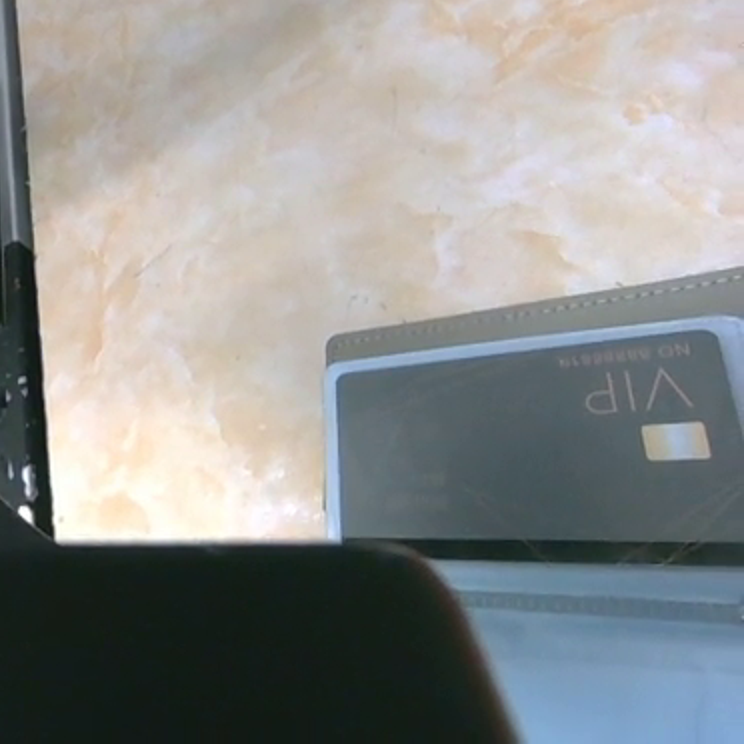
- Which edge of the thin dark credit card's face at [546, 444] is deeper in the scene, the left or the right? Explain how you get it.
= Normal (right, down, forward): (-0.37, -0.36, -0.86)
Result: Left
